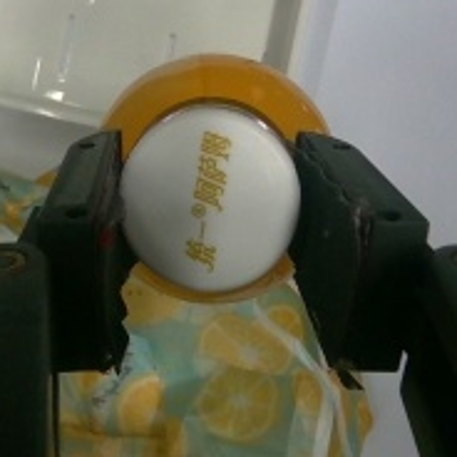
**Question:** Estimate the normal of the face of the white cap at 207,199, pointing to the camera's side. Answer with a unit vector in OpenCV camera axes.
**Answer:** (-0.01, 0.21, -0.98)

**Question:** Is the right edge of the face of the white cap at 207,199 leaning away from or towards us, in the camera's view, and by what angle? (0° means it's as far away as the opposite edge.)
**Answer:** 3° towards us.

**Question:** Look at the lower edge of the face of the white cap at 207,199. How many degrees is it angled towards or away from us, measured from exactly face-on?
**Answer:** 9° away from us.

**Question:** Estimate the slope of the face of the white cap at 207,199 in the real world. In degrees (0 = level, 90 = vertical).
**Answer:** 2°.

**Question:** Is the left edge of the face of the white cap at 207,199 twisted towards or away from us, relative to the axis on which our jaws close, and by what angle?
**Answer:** 8° away from us.

